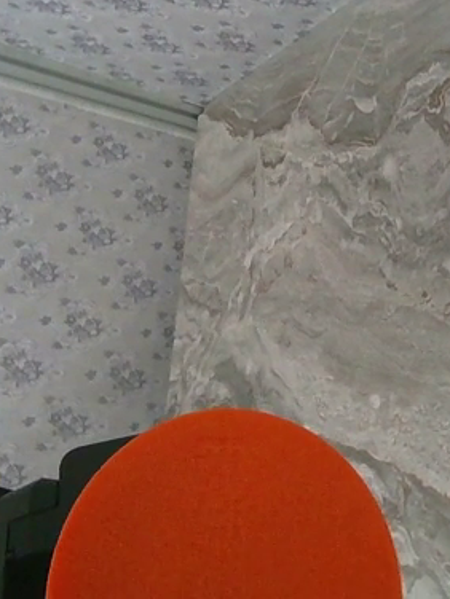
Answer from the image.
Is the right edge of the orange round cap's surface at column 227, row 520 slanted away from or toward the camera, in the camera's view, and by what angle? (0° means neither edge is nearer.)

1 degree away

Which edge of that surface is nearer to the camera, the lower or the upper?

lower

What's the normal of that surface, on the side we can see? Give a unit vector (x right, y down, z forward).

(0.02, -0.46, -0.89)

